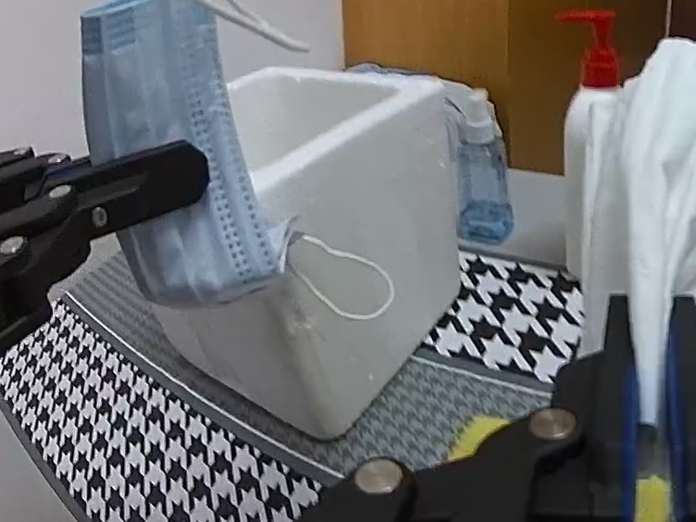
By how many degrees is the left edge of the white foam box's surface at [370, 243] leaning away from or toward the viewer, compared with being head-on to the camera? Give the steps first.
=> Normal (right, down, forward): (0.75, 0.23, -0.62)
Result: 52 degrees toward the viewer
